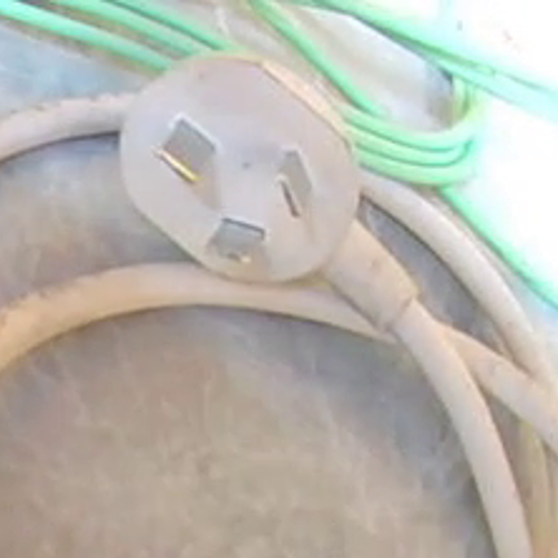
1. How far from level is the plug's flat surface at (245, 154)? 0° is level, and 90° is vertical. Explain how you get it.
Normal (right, down, forward): x=-0.10, y=0.13, z=-0.99
Up: x=0.37, y=-0.44, z=-0.82
Result: 44 degrees
